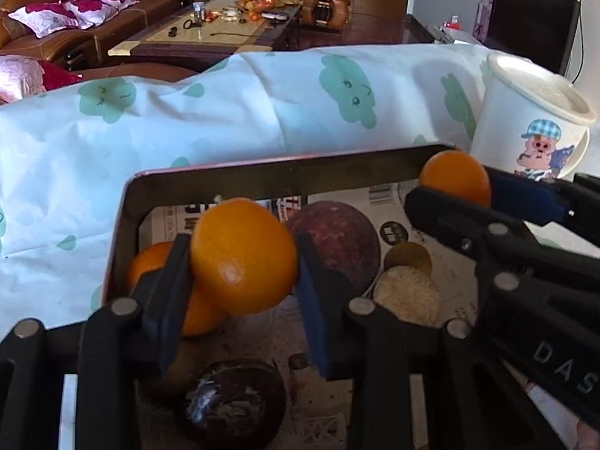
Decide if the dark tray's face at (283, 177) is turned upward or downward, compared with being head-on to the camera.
Downward

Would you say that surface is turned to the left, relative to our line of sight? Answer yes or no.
No

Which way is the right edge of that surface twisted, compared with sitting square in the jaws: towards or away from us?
Away from us

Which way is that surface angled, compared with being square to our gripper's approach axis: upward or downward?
Downward

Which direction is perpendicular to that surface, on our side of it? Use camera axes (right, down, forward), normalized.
[0.26, 0.81, -0.53]

